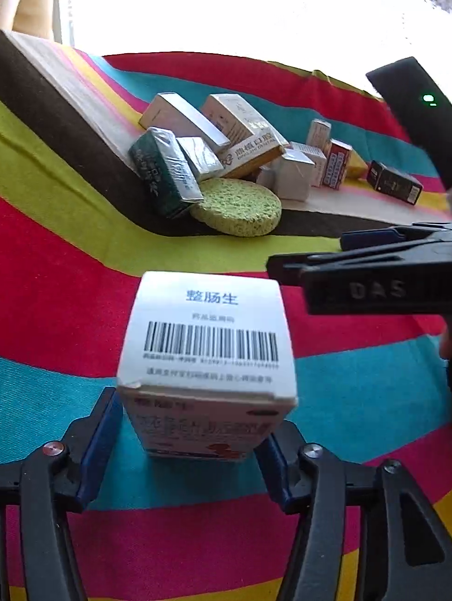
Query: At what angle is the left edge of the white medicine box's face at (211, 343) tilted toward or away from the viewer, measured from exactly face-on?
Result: 7° toward the viewer.
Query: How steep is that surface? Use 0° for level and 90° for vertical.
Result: 4°.
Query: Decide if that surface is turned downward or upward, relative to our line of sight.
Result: Upward.
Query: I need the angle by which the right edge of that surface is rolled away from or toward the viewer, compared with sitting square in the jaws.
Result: 0°.
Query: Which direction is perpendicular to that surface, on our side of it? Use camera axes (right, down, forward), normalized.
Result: [0.14, -0.61, -0.78]
